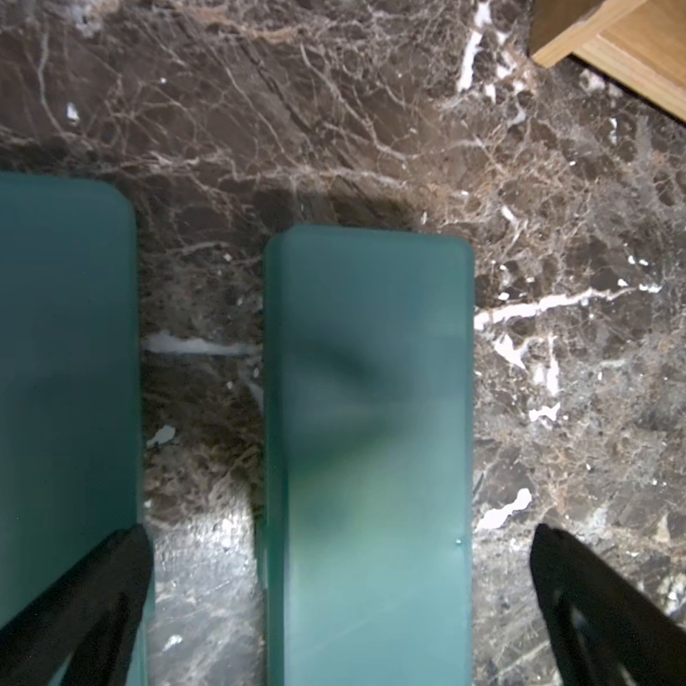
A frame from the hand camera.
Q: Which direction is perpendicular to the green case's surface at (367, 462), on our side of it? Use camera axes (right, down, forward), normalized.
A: (0.33, 0.04, -0.94)
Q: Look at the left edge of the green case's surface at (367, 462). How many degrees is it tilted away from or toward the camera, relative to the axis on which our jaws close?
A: 19° toward
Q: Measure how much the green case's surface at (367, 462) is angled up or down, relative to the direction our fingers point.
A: 27° up
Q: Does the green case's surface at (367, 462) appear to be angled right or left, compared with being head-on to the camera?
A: right
